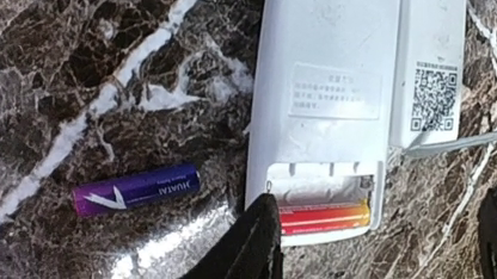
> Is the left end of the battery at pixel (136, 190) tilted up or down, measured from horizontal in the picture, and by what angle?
12° down
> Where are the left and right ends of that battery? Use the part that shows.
(74, 203) and (198, 175)
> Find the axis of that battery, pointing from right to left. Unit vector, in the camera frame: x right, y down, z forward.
x=-0.92, y=0.26, z=-0.29
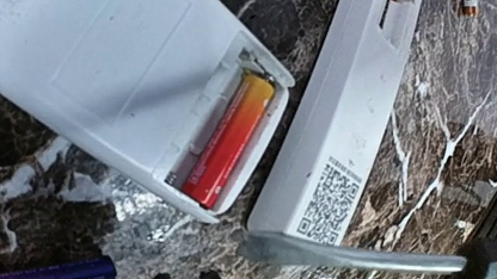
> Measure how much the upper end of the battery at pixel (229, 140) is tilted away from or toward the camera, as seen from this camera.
11° away
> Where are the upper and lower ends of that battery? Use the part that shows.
(264, 78) and (193, 200)
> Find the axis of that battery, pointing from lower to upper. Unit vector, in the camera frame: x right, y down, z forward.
x=0.48, y=-0.85, z=0.21
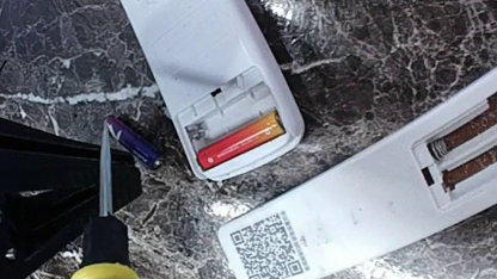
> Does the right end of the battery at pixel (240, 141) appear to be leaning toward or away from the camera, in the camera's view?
Toward
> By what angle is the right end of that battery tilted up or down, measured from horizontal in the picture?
28° up
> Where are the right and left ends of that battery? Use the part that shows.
(280, 120) and (199, 163)
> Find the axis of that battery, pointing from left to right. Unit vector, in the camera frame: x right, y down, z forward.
x=0.79, y=-0.41, z=-0.45
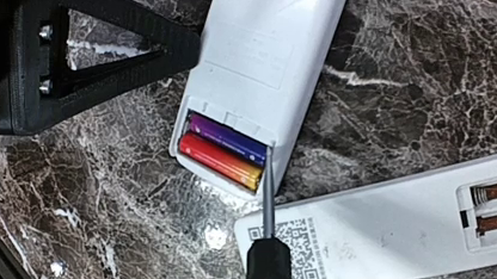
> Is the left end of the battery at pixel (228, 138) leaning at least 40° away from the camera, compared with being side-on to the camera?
No
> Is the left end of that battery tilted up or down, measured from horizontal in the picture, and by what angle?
26° up
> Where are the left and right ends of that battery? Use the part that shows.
(188, 119) and (268, 158)
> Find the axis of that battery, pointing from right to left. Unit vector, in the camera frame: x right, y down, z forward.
x=-0.82, y=-0.40, z=0.40
